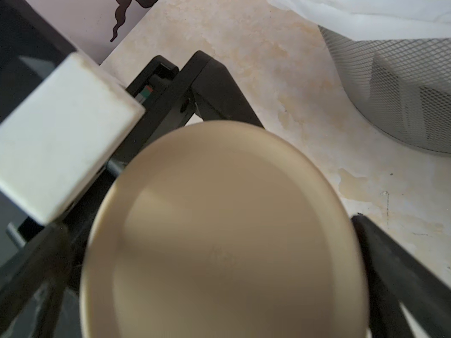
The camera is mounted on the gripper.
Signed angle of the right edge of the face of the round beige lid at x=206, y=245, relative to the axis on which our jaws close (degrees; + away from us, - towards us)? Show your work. Normal (right, down, forward): x=-0.03, y=-0.08, z=-1.00
Line between the fingertips: x=1.00, y=0.00, z=0.05
Result: -5
